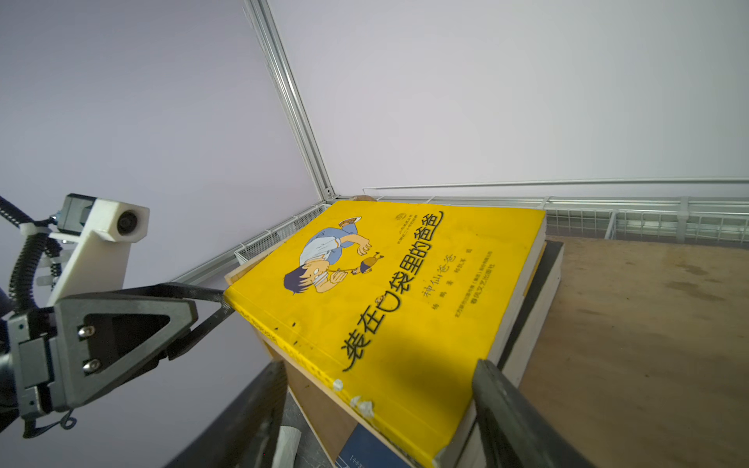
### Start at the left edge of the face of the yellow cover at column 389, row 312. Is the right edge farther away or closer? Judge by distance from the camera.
Closer

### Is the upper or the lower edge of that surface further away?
Upper

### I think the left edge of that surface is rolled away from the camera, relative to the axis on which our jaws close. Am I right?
Yes

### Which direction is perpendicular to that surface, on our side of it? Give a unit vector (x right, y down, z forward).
(-0.33, -0.79, -0.51)

